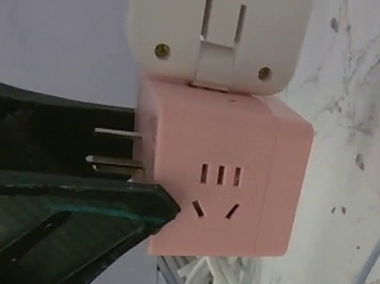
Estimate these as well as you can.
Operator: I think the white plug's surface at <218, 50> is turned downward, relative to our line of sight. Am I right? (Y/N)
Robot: Y
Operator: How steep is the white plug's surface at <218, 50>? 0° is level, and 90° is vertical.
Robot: 80 degrees
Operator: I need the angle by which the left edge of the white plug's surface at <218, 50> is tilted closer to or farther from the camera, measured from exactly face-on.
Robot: Closer by 9 degrees
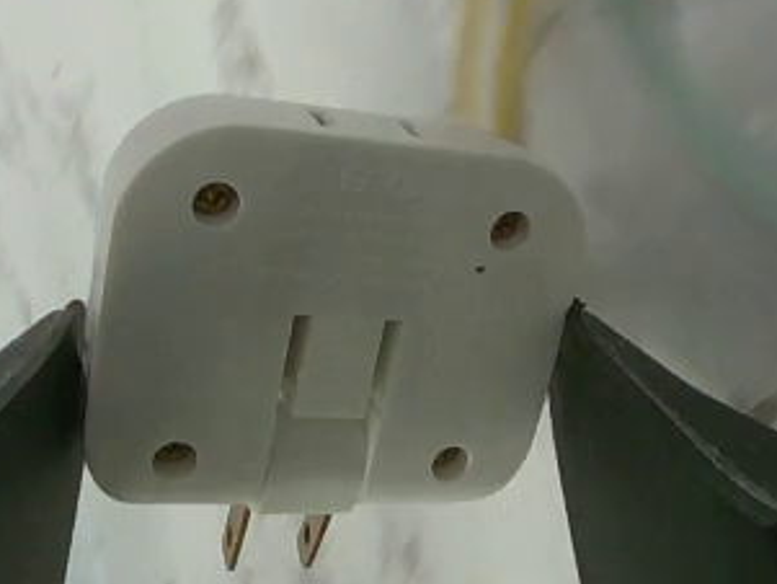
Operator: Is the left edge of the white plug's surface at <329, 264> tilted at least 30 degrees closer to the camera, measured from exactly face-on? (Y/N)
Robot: N
